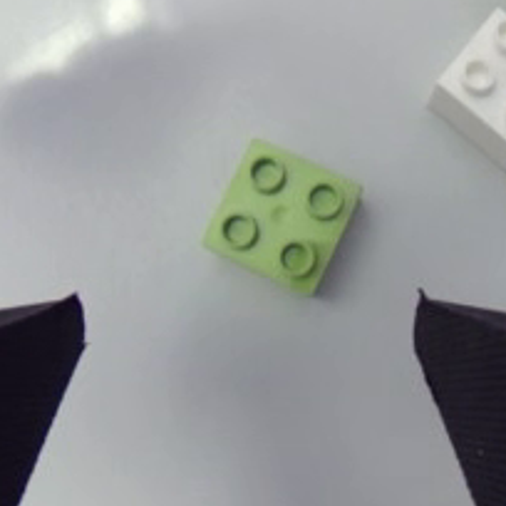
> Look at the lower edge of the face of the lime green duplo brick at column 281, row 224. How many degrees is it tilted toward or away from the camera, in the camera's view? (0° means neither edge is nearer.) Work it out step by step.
Normal (right, down, forward): [-0.17, -0.02, -0.98]
Result: 4 deg toward
